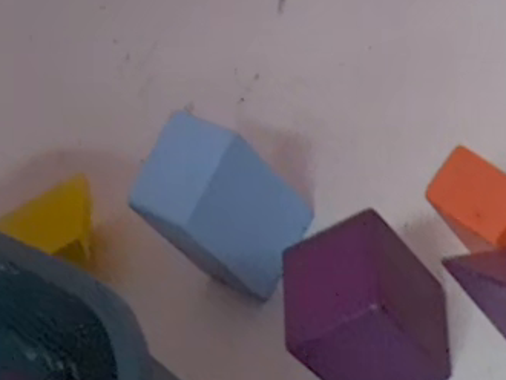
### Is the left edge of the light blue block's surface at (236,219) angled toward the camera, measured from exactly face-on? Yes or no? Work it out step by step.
Normal (right, down, forward): (0.51, 0.13, -0.85)
Result: Yes.

